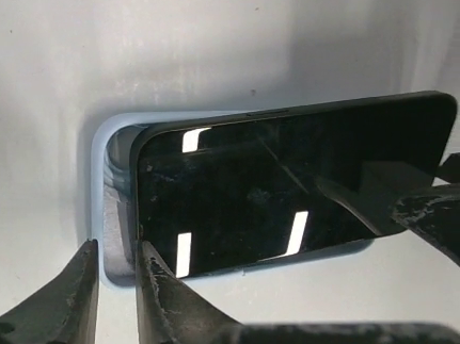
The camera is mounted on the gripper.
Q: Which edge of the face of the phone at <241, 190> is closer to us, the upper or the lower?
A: The upper edge
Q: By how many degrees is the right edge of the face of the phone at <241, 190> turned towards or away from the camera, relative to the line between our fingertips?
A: 14° away from the camera
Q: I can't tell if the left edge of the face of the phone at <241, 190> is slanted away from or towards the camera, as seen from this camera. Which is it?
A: Towards the camera
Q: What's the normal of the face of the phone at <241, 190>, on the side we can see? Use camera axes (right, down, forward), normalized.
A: [0.45, 0.36, -0.82]
